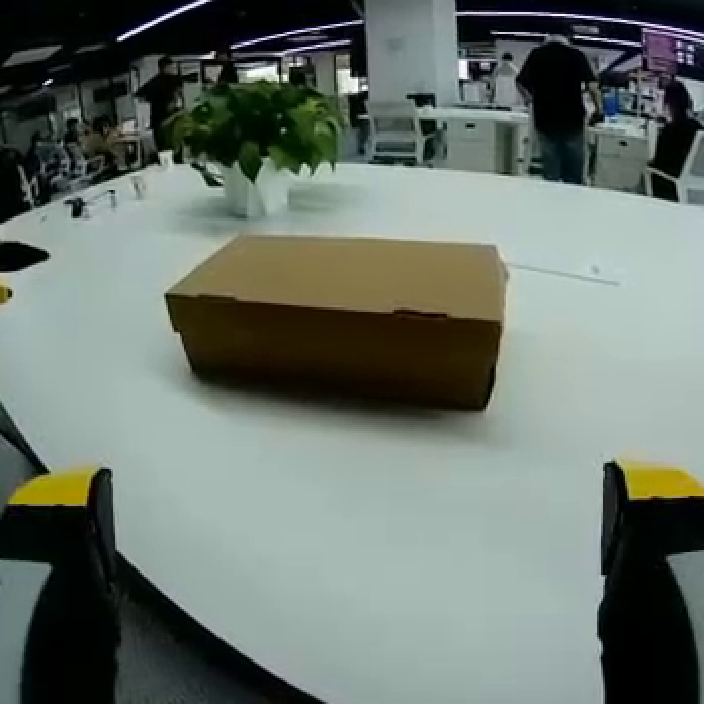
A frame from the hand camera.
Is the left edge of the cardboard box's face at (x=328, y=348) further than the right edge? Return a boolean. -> True
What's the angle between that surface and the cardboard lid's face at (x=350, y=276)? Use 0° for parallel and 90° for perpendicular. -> 89 degrees
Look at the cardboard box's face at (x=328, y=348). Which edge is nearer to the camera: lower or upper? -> Upper
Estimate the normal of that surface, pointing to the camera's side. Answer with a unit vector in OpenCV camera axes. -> x=-0.26, y=0.59, z=-0.76
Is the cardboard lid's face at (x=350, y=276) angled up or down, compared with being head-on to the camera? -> Up
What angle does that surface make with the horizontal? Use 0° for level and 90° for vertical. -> 0 degrees
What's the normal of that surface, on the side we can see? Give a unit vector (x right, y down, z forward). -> x=-0.07, y=-0.81, z=-0.58
